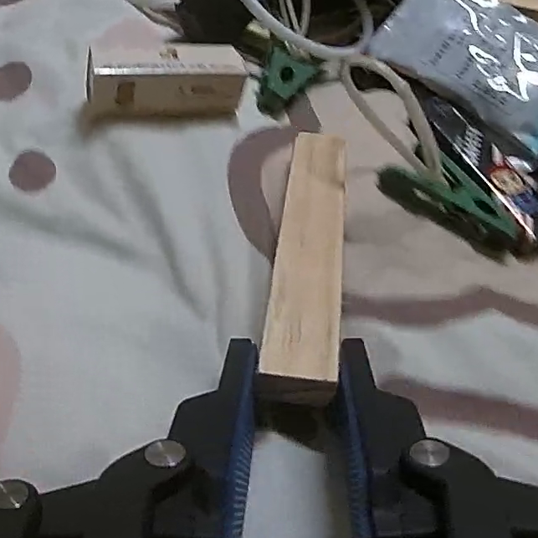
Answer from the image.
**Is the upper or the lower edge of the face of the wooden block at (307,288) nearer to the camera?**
lower

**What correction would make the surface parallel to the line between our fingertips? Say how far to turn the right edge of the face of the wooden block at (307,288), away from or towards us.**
turn it 4 degrees towards us

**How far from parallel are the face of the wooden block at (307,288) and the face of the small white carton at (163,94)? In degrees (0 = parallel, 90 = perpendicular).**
85 degrees

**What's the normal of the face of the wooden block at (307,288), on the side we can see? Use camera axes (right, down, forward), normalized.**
x=0.04, y=-0.67, z=-0.74

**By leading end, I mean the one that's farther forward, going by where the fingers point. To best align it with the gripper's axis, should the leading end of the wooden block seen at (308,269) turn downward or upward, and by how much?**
turn it 28 degrees down

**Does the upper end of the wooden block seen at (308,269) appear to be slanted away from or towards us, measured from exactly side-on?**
away

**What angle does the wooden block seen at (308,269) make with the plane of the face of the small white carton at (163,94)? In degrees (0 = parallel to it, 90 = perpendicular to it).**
62 degrees

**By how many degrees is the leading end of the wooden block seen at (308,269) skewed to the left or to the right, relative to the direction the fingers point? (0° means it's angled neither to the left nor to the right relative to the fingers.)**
6 degrees right

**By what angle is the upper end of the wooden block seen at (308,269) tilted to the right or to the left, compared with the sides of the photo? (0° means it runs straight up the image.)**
5 degrees right

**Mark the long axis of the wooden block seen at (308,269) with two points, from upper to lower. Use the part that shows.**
(319,133) and (296,405)

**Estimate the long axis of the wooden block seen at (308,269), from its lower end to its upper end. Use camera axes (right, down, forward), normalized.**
x=0.12, y=-0.74, z=0.67

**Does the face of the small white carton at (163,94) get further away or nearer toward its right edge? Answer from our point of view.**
further away

